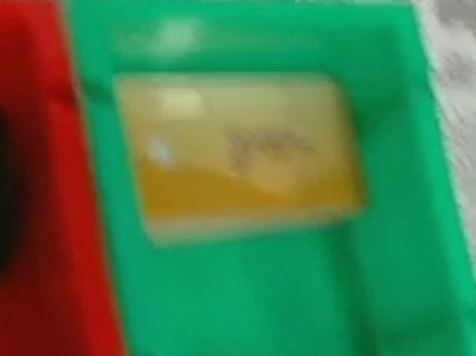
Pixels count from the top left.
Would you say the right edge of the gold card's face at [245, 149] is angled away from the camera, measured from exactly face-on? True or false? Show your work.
Normal (right, down, forward): (0.24, -0.24, -0.94)
Result: True
